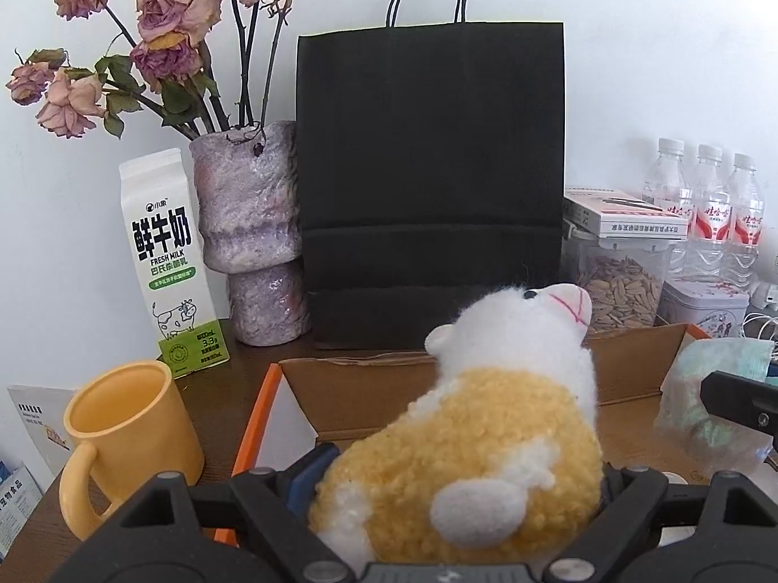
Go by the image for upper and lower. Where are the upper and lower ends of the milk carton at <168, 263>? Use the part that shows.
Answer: <150, 154> and <198, 371>
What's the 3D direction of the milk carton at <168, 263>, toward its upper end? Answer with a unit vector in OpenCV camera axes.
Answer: x=-0.10, y=-0.94, z=-0.32
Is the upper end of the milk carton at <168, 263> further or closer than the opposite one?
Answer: Closer
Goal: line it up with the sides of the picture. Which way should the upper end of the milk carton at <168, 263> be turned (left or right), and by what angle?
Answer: Turn it 12 degrees right
